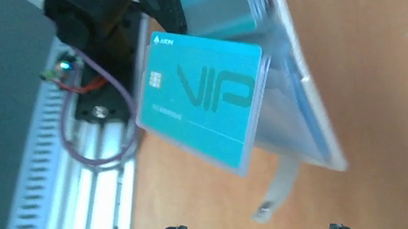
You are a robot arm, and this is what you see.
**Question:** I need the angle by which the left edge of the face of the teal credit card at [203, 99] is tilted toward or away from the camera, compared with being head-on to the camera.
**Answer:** Away by 49 deg.

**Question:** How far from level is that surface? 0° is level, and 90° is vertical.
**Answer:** 47 deg.

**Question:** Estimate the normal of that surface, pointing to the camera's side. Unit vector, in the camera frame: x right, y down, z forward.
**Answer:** (-0.75, -0.07, -0.66)

